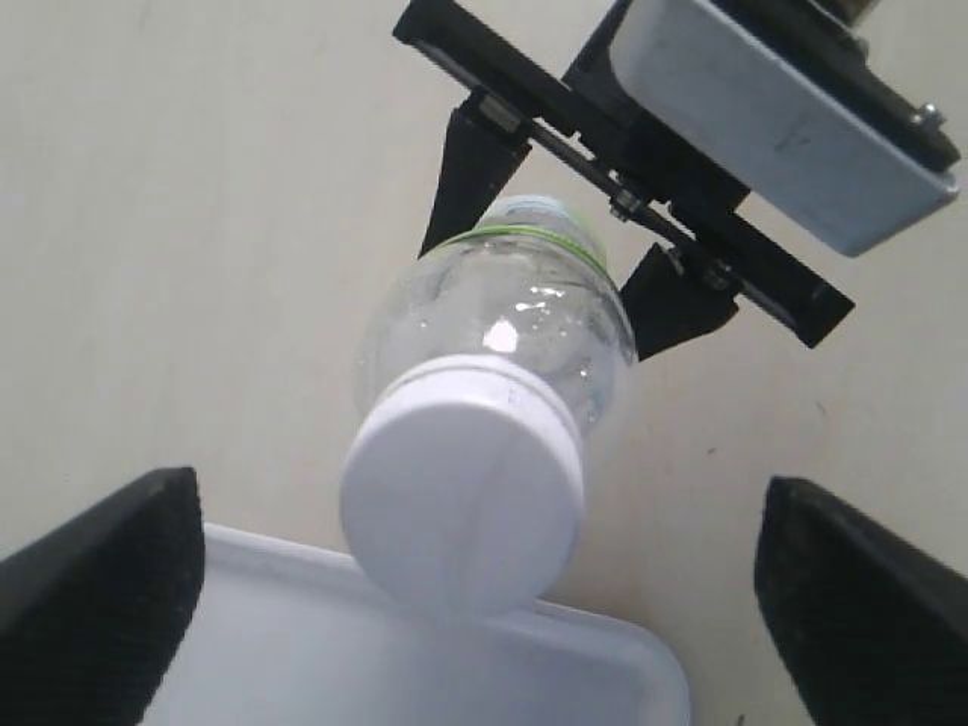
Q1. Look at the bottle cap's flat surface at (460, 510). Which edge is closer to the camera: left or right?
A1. Right.

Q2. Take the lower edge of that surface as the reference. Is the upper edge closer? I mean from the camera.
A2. Yes.

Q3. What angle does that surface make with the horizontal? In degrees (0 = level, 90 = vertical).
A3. 23 degrees.

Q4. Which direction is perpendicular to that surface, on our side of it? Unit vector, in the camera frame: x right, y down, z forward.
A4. (-0.13, 0.26, -0.96)

